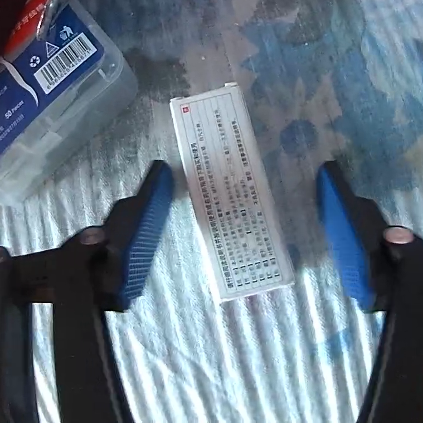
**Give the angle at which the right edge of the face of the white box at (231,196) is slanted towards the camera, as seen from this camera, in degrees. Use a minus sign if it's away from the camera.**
-4

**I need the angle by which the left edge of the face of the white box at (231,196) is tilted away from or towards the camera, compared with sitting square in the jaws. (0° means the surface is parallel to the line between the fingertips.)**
Towards by 5°

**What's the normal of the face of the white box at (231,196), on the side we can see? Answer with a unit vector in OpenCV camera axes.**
[0.01, 0.01, -1.00]

